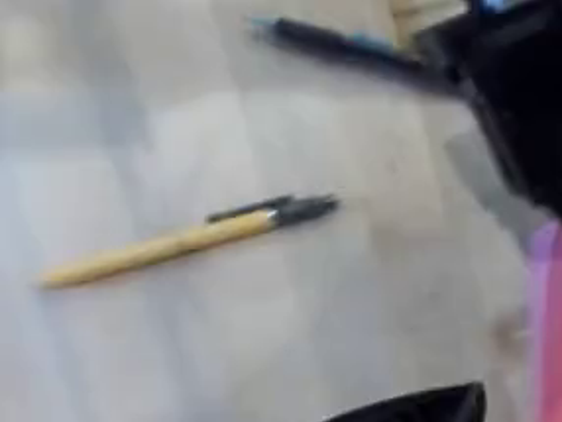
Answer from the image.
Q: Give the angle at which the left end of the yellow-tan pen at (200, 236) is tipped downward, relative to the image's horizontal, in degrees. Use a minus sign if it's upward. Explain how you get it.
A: Ends: left (42, 284); right (335, 196)
Result: 17
